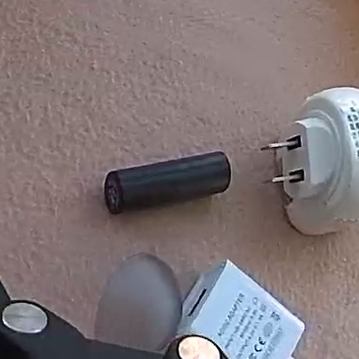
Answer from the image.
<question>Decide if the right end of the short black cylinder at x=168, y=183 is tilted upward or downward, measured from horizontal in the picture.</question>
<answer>Up.</answer>
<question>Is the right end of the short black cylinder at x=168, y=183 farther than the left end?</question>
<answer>Yes.</answer>
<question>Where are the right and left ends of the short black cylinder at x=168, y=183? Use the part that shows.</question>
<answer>x=232, y=170 and x=103, y=195</answer>
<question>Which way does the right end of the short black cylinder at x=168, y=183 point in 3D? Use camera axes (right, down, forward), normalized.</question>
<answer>(0.86, -0.13, 0.49)</answer>
